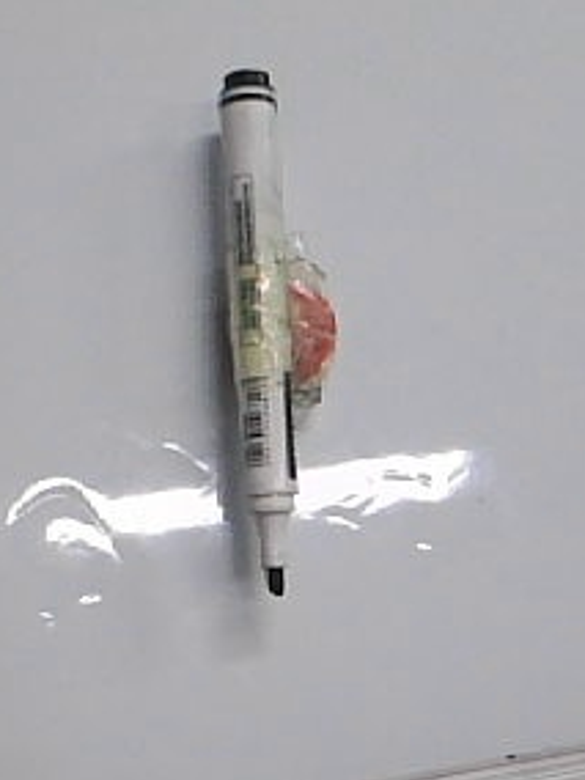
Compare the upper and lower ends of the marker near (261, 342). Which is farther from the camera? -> the upper end
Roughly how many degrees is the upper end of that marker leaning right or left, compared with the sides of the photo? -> 3 degrees left
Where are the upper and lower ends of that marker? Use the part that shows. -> (246, 69) and (275, 594)
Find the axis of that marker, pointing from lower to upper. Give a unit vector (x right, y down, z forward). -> x=-0.06, y=-0.99, z=0.15
